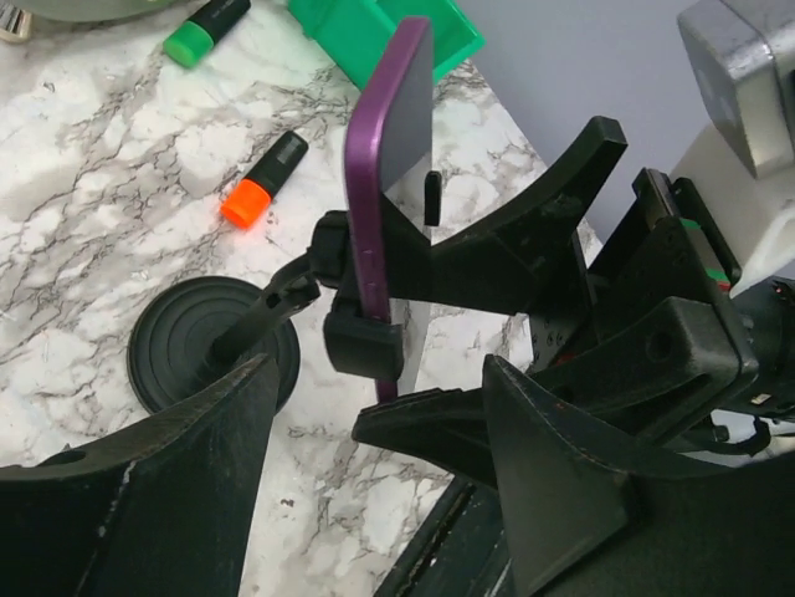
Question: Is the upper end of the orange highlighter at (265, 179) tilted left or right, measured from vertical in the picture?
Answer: Right.

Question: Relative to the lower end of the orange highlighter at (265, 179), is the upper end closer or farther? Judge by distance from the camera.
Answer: Farther.

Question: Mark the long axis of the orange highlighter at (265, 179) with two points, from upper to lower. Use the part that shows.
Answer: (298, 135) and (232, 223)

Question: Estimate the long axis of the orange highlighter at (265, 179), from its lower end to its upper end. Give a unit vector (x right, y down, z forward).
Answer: x=0.32, y=-0.76, z=0.57

